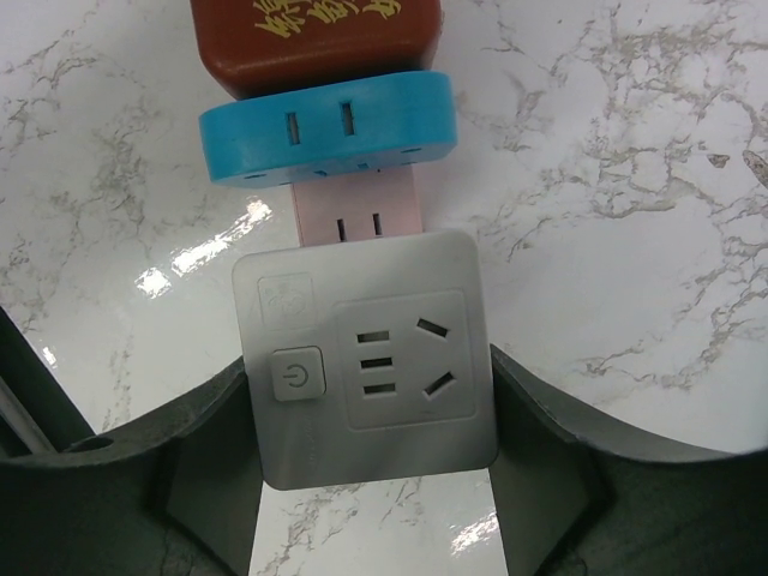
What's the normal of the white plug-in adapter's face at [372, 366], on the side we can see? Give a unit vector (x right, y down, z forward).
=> x=0.00, y=0.09, z=-1.00
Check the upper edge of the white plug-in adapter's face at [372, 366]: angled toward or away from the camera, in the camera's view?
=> toward
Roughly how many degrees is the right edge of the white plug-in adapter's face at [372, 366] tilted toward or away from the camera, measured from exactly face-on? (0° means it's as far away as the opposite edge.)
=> 1 degree toward
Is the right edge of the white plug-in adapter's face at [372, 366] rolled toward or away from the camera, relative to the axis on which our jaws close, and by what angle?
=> 0 degrees
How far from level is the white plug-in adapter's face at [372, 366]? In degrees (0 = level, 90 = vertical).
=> 1 degree
